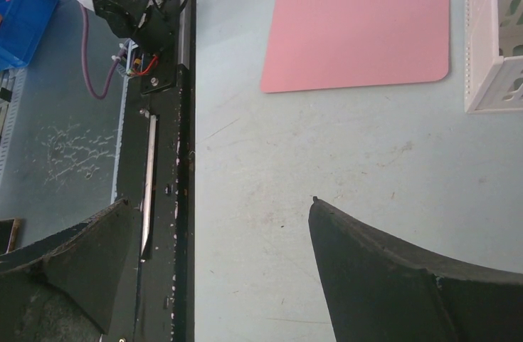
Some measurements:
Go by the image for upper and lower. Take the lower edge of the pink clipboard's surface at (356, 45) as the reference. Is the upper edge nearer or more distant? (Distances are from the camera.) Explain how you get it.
Normal (right, down, forward): (-0.34, -0.29, -0.90)
Result: more distant
